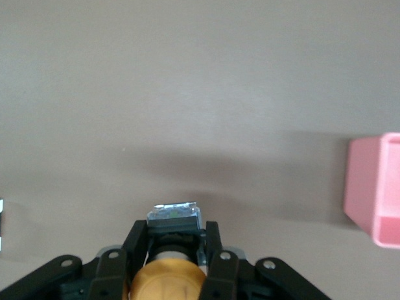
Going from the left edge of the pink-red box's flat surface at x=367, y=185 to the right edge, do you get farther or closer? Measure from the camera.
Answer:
Closer.
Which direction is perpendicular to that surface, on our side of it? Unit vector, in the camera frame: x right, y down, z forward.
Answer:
x=-0.99, y=-0.08, z=0.15
